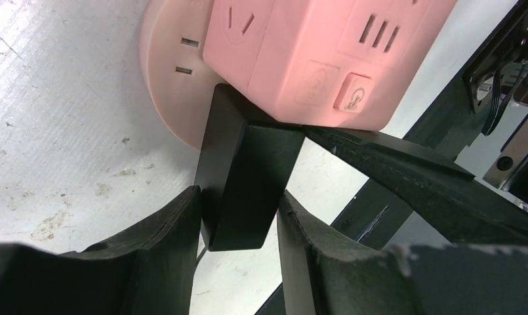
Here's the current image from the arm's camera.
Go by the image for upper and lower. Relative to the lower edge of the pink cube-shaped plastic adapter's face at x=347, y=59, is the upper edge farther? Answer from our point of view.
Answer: Nope.
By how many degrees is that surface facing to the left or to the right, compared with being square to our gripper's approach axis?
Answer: 27° right.
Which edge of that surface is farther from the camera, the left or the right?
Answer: Right.
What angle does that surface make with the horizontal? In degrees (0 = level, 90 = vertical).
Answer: 8°.
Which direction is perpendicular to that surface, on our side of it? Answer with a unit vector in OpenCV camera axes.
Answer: [0.48, 0.53, -0.70]
